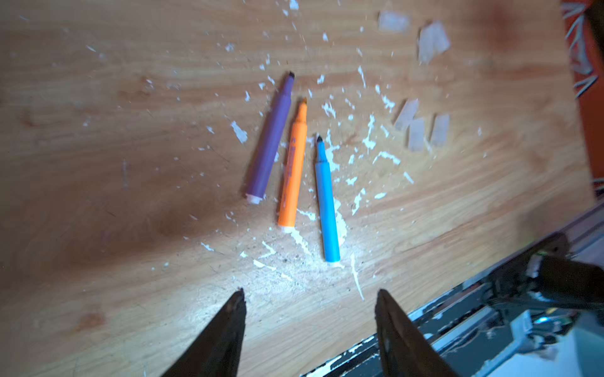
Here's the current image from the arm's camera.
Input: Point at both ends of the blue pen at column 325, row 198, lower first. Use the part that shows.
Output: column 332, row 263 and column 319, row 135
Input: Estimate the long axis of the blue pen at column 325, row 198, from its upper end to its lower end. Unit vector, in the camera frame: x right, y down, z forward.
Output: (0.11, 0.99, 0.00)
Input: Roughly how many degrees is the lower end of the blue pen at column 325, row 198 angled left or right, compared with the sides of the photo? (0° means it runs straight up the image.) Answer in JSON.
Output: {"direction": "right", "degrees": 6}
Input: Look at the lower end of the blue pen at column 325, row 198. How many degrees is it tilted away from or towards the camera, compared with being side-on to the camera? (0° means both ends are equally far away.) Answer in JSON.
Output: {"direction": "away", "degrees": 4}
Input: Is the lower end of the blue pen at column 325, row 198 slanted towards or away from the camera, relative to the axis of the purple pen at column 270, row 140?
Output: away
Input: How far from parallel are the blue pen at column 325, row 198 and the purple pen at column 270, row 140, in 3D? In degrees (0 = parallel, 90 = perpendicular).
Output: 23°
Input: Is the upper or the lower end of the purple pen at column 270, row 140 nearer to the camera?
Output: the lower end
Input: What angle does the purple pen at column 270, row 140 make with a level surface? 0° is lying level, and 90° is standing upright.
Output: 0°
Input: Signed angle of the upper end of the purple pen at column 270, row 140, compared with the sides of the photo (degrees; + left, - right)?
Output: -17
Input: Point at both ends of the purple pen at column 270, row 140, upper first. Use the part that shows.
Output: column 291, row 72 and column 251, row 203
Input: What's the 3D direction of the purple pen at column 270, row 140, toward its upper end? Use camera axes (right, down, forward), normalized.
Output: (0.28, -0.96, 0.09)
